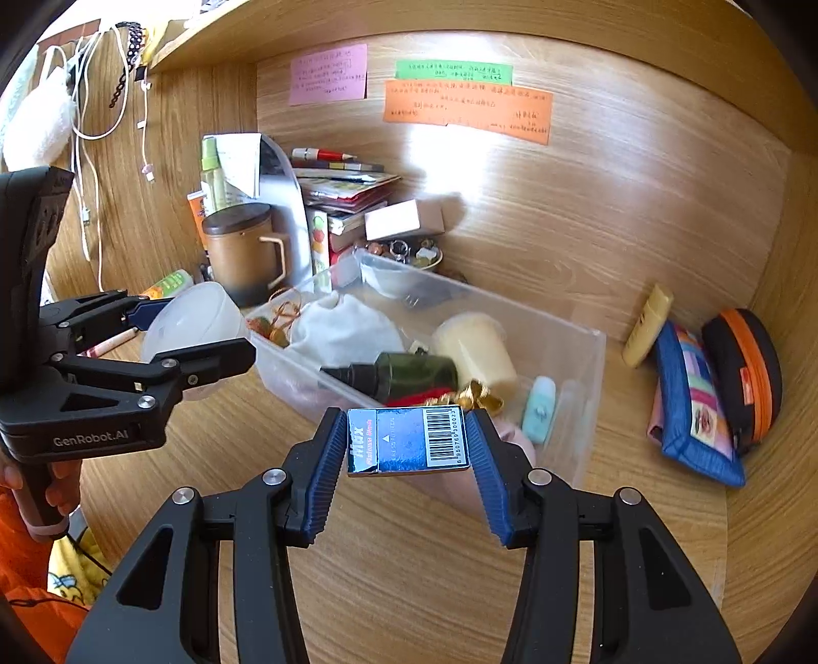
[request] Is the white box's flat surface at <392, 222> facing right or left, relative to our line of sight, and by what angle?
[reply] Left by 31 degrees
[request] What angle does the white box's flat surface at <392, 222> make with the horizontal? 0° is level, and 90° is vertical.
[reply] 75 degrees
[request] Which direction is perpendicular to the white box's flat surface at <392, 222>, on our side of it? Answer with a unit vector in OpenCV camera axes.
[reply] x=-0.48, y=0.29, z=-0.83
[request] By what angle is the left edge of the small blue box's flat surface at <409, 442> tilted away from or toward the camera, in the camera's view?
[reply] Toward by 3 degrees
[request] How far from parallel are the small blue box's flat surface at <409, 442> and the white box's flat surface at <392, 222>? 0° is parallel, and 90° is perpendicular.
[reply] 63 degrees
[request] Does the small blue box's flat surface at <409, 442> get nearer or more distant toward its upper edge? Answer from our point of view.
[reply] More distant
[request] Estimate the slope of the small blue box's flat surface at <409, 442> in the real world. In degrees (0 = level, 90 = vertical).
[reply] 14 degrees
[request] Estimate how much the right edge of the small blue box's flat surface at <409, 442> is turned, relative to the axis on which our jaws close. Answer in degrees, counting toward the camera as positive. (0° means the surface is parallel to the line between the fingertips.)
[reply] -1
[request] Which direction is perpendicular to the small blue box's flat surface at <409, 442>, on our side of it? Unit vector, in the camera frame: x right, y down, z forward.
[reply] x=0.04, y=-0.61, z=-0.79
